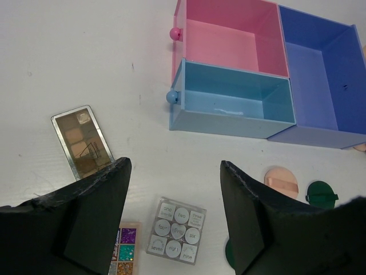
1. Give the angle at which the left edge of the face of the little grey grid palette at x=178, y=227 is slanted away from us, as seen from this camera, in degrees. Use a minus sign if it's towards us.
-14
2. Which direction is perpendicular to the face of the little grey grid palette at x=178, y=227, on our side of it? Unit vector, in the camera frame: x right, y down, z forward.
x=0.25, y=-0.29, z=-0.92
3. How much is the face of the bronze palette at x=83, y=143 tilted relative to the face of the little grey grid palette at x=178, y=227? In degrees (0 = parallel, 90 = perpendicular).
1 deg
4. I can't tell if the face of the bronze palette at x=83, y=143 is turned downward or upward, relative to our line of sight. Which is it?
upward
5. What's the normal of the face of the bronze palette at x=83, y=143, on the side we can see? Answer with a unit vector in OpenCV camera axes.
x=0.25, y=-0.31, z=-0.92
